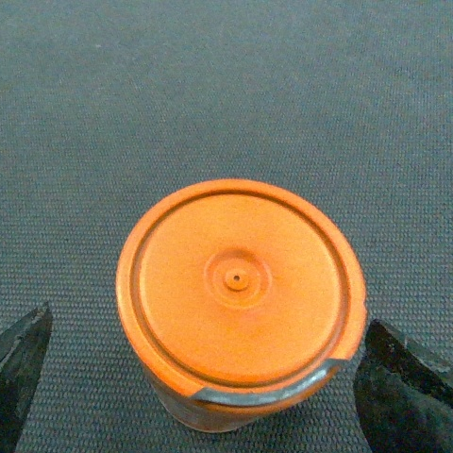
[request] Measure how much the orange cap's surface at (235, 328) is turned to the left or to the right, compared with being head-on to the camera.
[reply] 9° right.
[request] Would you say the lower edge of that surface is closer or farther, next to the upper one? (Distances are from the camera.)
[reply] Closer.
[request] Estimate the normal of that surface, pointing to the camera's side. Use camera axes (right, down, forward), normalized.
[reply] x=0.13, y=-0.47, z=-0.88
